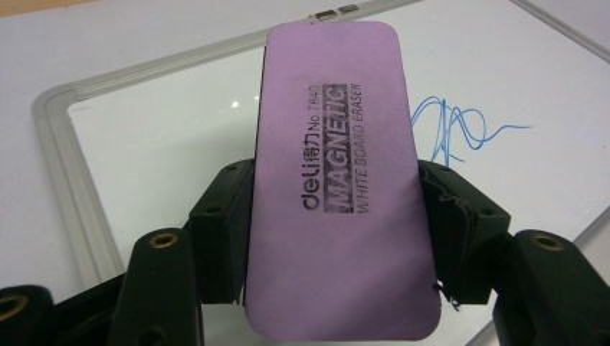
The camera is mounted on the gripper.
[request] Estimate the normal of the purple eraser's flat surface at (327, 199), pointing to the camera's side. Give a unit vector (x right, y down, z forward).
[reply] (0.02, -0.39, -0.92)
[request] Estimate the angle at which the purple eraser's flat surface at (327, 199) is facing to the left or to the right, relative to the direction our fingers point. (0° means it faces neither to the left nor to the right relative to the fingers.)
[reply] To the right by 1 deg
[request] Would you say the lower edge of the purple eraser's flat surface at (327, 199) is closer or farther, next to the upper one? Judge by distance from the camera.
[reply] Closer
